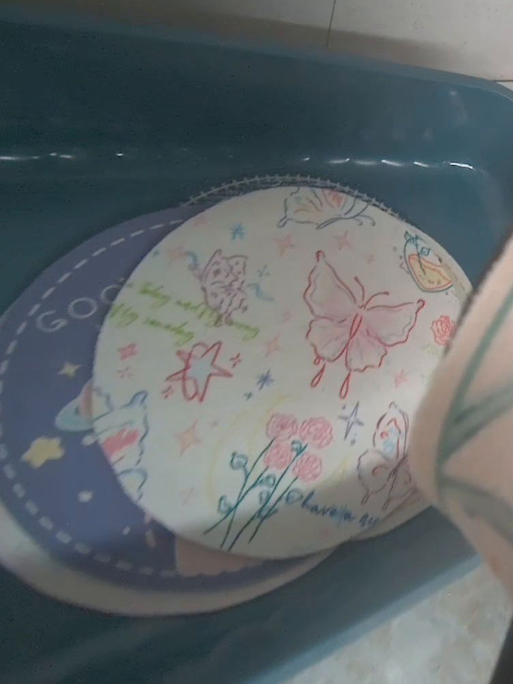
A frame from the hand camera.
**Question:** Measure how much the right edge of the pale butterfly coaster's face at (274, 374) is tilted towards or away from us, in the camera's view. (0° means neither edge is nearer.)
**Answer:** Away by 3°.

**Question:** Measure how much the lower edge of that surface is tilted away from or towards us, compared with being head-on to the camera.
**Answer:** Towards by 6°.

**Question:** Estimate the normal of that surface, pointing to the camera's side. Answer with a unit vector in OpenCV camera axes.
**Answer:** x=0.02, y=-0.15, z=-0.99

